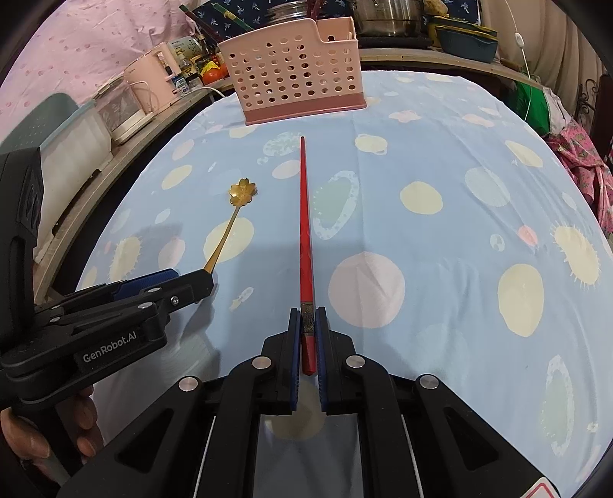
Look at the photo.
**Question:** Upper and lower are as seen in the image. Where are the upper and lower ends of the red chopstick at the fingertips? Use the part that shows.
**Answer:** x=302, y=136 and x=309, y=375

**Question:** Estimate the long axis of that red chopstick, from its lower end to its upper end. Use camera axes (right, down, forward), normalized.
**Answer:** (-0.03, -0.78, 0.63)

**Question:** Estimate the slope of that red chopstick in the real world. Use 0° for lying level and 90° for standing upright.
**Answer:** 3 degrees

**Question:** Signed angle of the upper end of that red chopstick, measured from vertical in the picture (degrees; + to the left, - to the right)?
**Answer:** 2

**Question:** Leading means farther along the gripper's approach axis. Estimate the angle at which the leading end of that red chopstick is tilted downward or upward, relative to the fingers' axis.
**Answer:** 38 degrees up

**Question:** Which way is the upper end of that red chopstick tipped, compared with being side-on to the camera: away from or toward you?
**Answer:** Away

